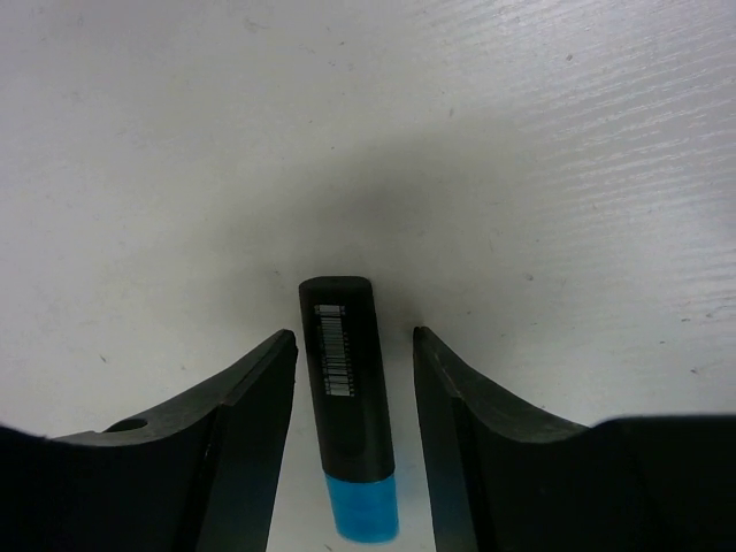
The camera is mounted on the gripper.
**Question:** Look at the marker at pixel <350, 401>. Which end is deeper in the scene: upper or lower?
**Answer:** the lower end

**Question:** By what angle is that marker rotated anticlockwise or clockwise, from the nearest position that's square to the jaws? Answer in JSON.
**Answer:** {"direction": "anticlockwise", "degrees": 7}

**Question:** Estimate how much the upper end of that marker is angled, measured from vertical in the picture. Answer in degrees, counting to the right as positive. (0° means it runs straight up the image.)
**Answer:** -9

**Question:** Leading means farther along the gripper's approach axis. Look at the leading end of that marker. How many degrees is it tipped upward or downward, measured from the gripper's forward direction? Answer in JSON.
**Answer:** {"direction": "up", "degrees": 56}

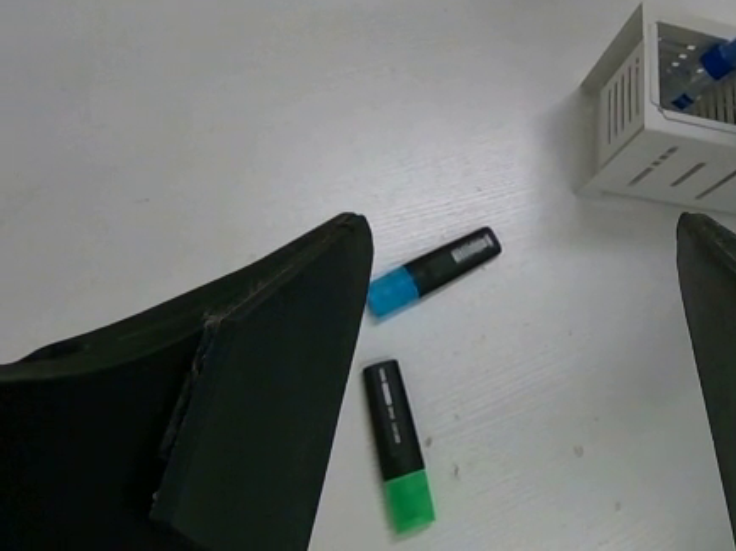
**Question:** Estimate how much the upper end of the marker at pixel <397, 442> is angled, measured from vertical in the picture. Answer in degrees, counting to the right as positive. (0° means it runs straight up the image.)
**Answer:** -12

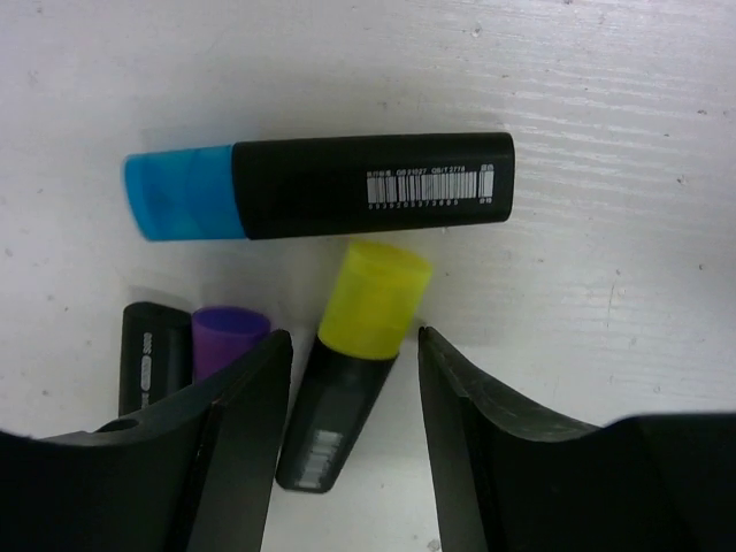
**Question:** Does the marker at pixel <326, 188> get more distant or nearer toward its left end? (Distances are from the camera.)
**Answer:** more distant

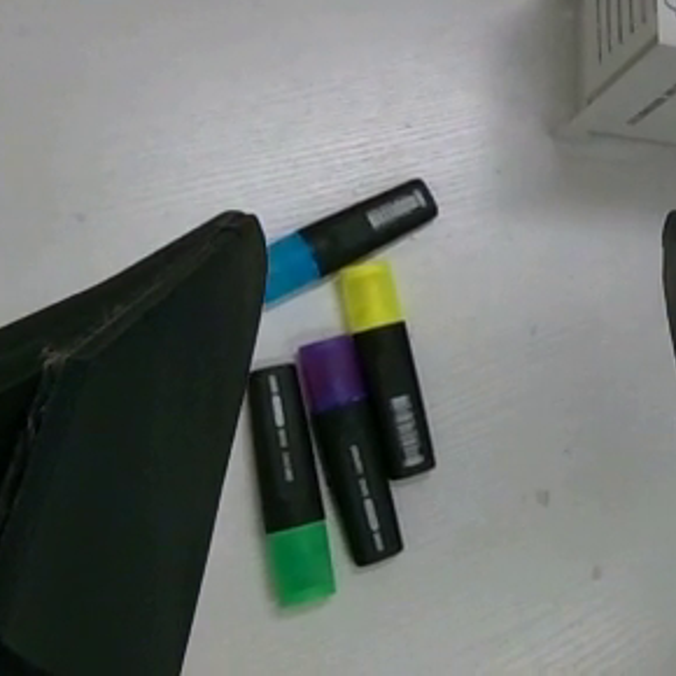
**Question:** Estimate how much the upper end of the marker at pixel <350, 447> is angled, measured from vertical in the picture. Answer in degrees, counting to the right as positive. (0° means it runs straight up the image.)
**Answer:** -14

